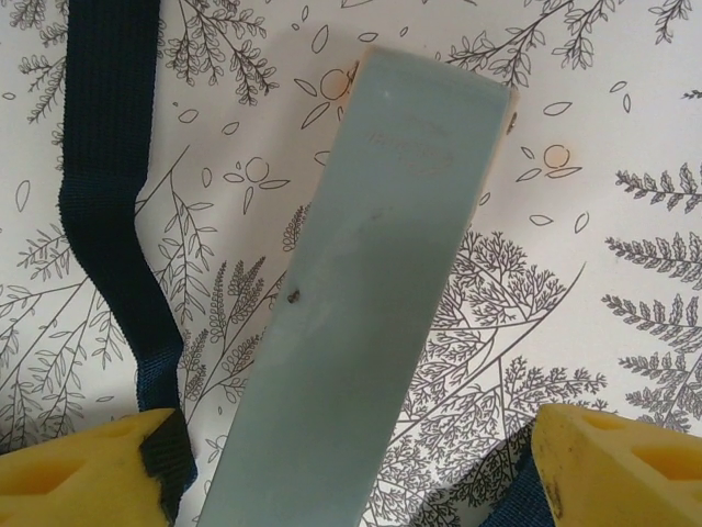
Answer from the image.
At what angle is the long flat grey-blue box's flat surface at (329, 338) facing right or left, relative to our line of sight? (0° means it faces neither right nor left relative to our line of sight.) 9 degrees left.
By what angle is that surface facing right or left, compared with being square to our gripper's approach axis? 6 degrees left.
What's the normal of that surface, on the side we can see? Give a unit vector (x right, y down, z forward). (-0.10, 0.06, -0.99)
